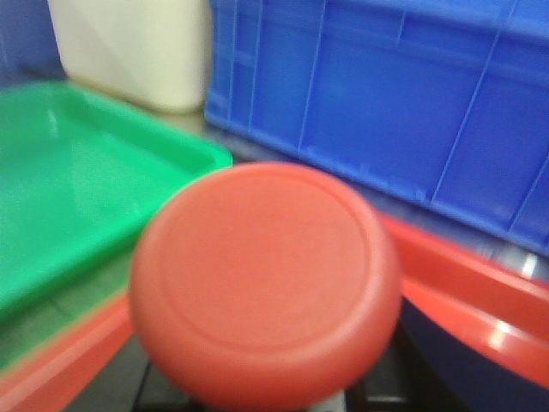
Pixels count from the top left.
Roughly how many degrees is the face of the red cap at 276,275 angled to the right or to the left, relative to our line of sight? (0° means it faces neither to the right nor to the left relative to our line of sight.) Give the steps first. Normal (right, down, forward): [0.00, -0.64, -0.77]
Result: 0°
